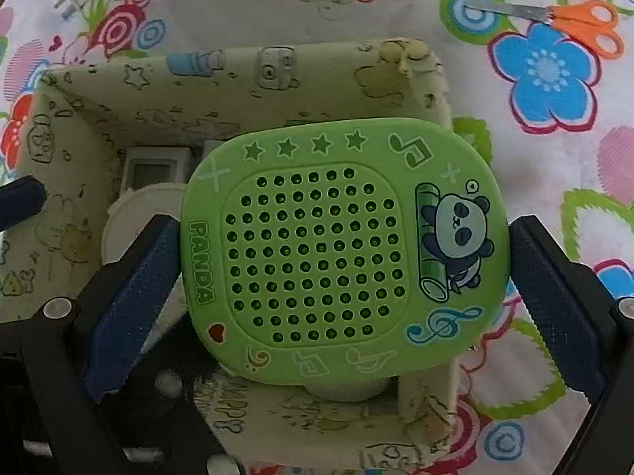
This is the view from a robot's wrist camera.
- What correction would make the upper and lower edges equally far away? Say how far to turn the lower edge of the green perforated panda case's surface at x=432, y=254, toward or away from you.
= Turn it toward me by 3 degrees.
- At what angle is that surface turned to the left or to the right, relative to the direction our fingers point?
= 0 degrees.
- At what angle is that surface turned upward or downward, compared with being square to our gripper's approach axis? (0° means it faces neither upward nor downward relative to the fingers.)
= Up by 32 degrees.
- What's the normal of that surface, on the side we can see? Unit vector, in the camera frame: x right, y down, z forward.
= (-0.07, 0.01, -1.00)
